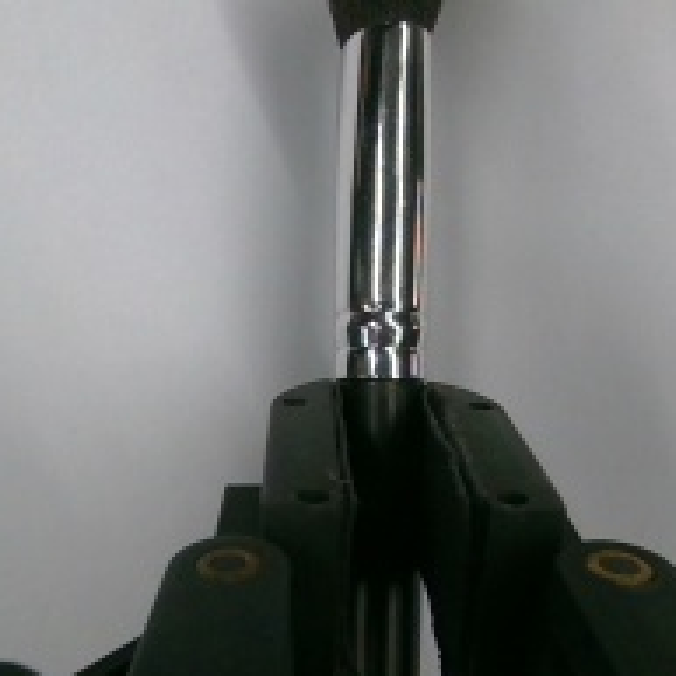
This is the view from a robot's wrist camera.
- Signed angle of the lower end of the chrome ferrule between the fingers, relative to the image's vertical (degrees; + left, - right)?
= 2
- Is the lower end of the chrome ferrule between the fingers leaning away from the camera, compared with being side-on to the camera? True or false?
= False.
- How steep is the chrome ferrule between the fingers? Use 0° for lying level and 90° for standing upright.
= 2 deg.
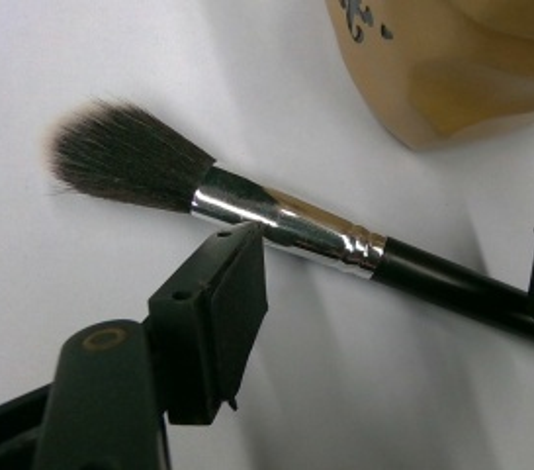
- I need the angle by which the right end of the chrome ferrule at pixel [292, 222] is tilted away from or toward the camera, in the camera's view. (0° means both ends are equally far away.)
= Toward by 5 deg.
